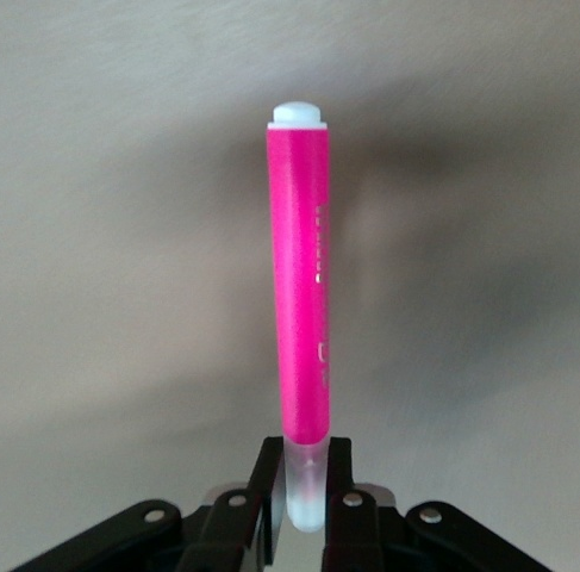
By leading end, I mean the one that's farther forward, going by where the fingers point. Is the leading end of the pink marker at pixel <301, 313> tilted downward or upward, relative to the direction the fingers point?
Downward
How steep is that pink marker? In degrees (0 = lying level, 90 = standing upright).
6 deg
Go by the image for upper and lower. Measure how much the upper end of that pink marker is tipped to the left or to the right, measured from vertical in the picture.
2 deg to the left
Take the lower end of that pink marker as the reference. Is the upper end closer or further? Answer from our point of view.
Closer
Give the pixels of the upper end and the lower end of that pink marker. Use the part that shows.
<295, 103> and <307, 531>
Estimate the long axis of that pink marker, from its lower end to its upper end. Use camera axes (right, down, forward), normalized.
(-0.03, -0.94, -0.33)
